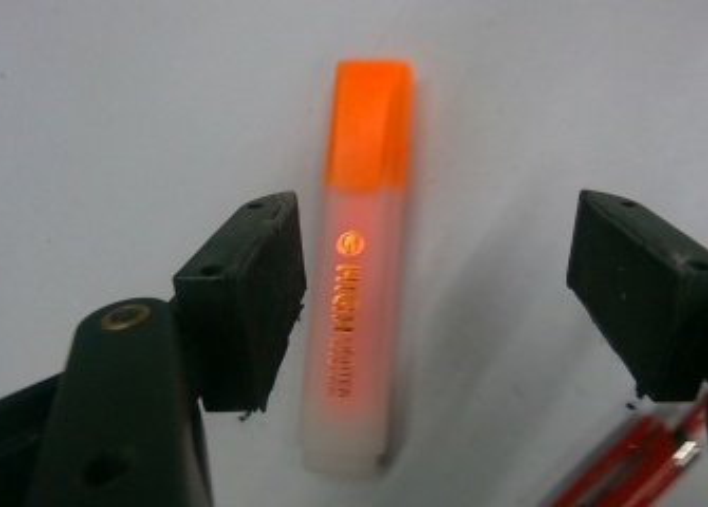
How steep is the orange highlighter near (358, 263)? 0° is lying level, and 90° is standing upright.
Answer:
0°.
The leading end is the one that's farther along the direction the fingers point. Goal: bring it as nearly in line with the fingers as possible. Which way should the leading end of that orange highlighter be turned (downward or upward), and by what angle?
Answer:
Turn it downward by 66°.
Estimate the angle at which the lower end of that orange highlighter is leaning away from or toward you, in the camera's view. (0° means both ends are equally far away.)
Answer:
Toward me by 5°.
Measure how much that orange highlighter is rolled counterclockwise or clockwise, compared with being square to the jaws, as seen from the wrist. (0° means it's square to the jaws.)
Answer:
Clockwise by 5°.
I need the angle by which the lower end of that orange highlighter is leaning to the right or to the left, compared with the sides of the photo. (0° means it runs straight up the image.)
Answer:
To the left by 5°.
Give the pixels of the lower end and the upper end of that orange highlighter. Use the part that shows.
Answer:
(340, 473) and (376, 59)
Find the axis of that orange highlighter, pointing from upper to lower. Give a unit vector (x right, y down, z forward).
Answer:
[-0.09, 0.99, -0.10]
